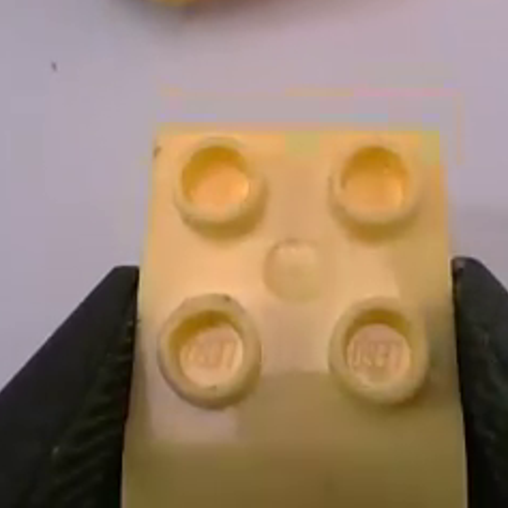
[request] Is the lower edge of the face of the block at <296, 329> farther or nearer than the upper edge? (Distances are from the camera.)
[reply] nearer
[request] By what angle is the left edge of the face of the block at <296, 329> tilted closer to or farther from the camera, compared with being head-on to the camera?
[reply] 1 deg farther from the camera
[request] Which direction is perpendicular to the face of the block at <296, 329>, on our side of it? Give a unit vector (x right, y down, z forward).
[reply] (-0.06, -0.23, -0.97)
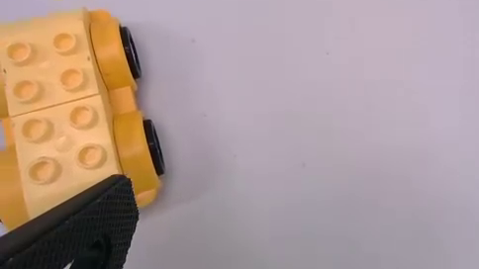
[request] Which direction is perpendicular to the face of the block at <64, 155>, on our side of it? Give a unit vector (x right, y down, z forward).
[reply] (0.09, -0.14, -0.99)
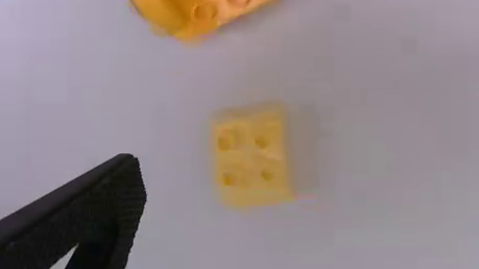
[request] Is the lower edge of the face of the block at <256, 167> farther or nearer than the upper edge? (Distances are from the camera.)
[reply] farther
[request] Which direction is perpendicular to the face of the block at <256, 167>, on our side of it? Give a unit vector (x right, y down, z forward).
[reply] (-0.17, 0.33, -0.93)
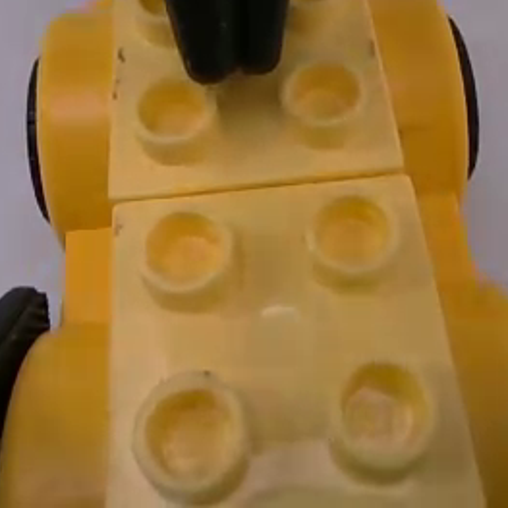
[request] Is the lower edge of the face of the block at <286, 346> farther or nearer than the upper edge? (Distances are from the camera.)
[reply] nearer
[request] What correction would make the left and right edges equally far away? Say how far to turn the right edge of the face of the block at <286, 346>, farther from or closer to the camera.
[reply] turn it 4 deg farther from the camera
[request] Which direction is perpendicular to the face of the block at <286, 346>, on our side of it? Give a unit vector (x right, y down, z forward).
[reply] (-0.11, -0.36, -0.93)
